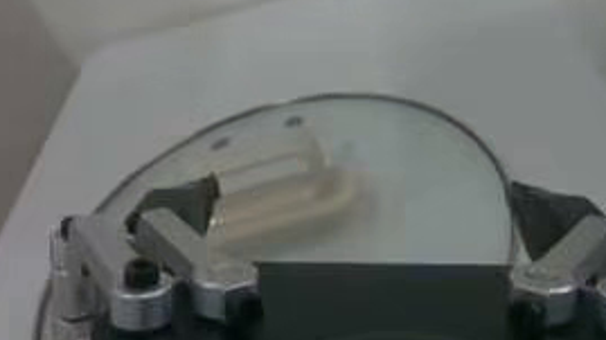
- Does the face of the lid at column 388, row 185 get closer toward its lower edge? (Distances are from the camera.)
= yep
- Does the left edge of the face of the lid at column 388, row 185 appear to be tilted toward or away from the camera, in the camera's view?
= away
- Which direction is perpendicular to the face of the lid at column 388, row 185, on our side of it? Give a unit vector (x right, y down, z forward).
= (-0.26, -0.75, -0.61)
